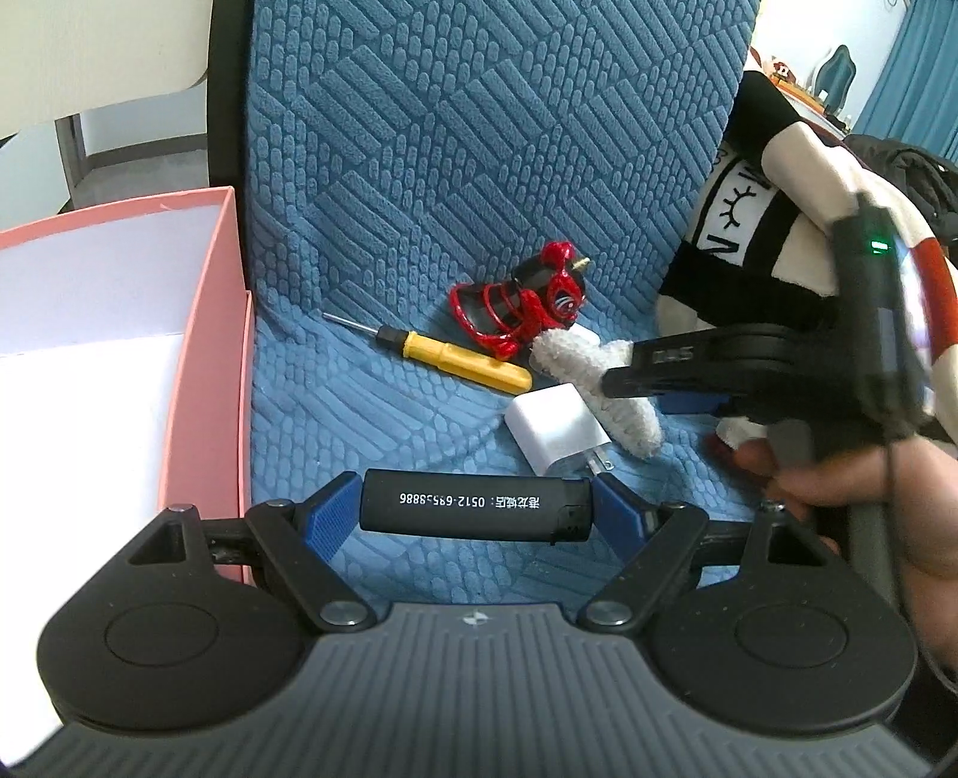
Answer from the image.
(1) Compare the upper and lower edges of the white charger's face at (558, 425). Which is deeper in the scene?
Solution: Upper
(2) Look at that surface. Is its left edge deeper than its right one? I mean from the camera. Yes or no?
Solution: No
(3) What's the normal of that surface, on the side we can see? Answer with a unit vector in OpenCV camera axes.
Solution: x=0.19, y=-0.62, z=-0.76
